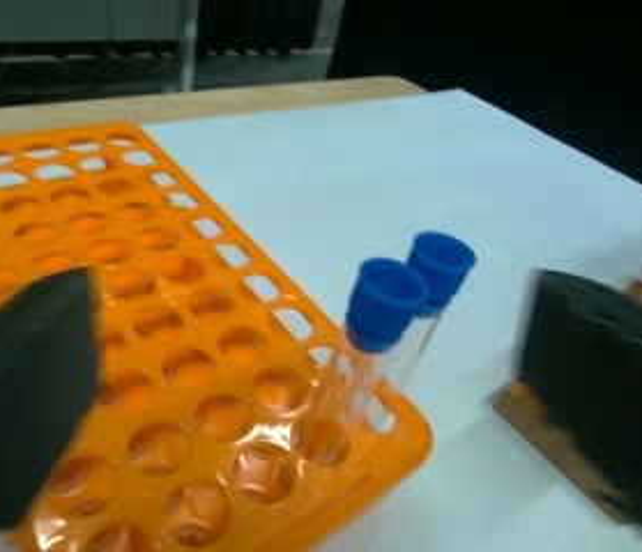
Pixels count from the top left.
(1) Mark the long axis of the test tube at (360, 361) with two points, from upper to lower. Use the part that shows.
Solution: (403, 263) and (315, 462)
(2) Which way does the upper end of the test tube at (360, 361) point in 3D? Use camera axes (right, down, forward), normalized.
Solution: (0.19, -0.68, -0.71)
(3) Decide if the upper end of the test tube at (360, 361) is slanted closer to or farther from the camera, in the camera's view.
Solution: Closer
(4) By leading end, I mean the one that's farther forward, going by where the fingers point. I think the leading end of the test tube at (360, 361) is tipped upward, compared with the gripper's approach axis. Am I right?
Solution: Nope
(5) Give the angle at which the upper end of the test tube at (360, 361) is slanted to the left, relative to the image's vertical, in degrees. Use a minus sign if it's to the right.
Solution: -24
